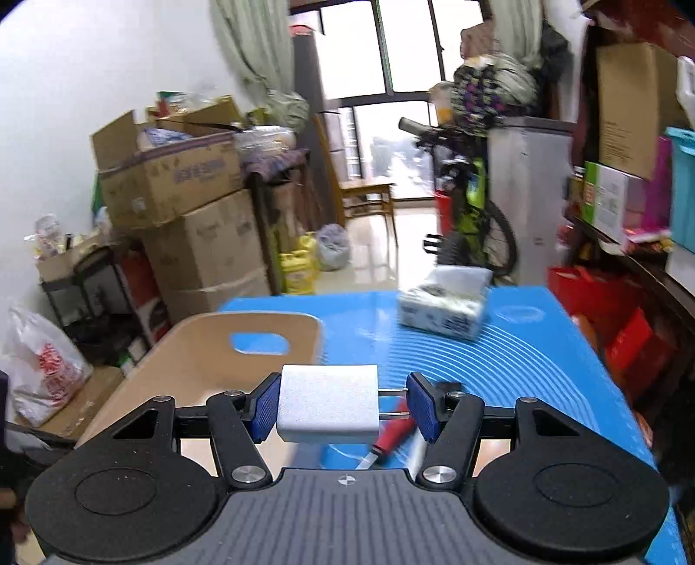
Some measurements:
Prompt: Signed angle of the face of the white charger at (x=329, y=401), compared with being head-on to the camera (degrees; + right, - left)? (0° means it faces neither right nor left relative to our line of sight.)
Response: 1

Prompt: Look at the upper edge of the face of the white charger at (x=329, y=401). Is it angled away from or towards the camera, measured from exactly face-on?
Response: away

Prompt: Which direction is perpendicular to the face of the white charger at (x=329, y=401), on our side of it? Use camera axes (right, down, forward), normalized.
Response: (0.06, -0.72, -0.69)

